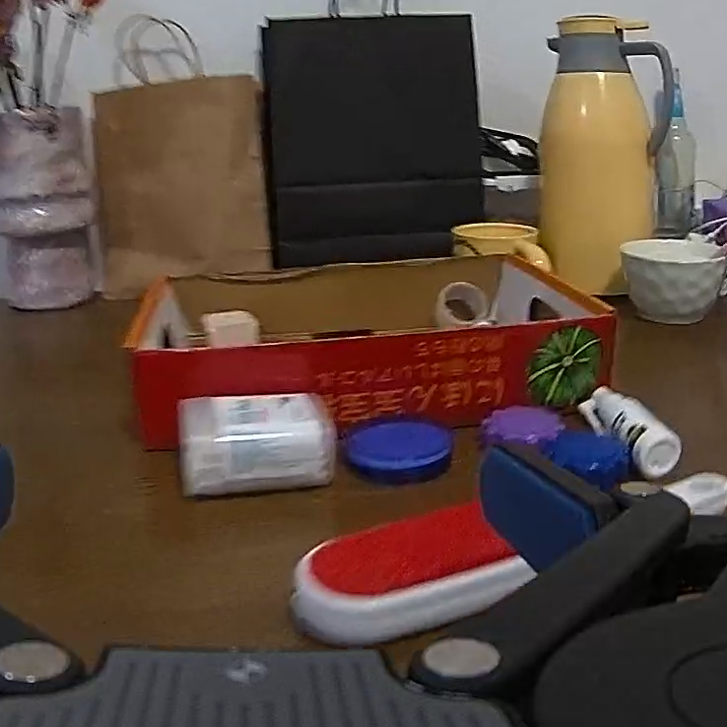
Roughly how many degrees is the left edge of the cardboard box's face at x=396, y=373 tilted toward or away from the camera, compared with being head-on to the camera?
13° toward
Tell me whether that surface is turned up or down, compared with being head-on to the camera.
Down
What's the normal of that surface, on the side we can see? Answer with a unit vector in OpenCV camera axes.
[0.17, 0.37, -0.92]
